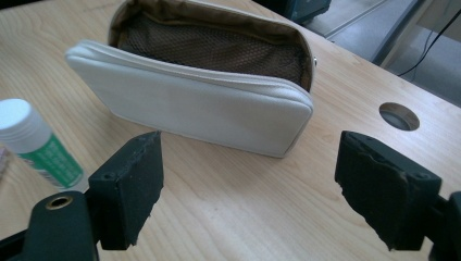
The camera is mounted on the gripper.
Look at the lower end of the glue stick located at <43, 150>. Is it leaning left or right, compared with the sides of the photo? Right
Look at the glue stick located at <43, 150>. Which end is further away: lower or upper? The lower end
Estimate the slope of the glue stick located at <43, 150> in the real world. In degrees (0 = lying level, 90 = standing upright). 86 degrees
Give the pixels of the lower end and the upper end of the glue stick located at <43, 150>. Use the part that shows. <79, 194> and <1, 100>
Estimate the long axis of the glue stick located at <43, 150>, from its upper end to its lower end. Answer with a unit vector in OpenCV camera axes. x=-0.10, y=0.67, z=0.74
